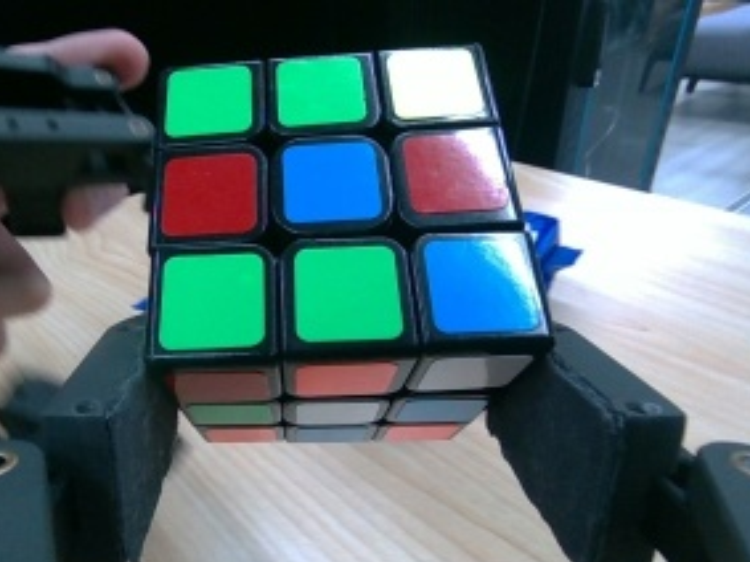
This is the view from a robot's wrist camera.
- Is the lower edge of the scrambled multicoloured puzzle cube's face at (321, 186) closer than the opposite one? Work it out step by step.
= Normal (right, down, forward): [0.08, -0.43, -0.90]
Result: yes
